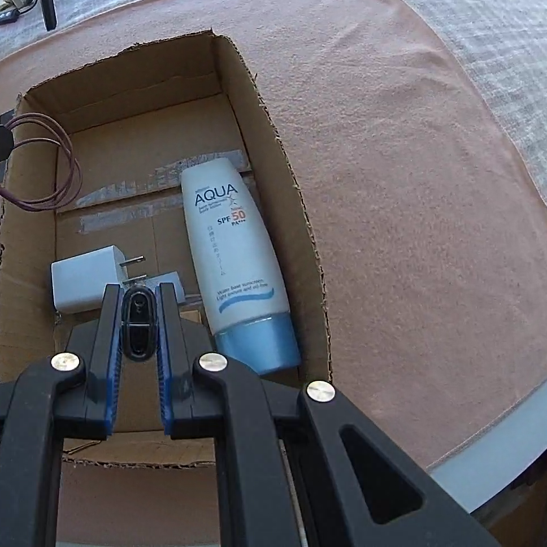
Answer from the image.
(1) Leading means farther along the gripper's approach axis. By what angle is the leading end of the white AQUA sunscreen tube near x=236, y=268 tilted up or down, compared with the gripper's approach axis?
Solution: 42 degrees up.
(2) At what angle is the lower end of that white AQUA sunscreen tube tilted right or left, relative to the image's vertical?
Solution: 13 degrees right.
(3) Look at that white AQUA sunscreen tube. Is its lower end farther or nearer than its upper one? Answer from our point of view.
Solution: Nearer.
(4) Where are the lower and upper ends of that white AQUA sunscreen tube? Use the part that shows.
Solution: x=258, y=376 and x=209, y=160
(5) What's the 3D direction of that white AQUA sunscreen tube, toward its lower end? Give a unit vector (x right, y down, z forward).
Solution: x=0.26, y=0.92, z=-0.31
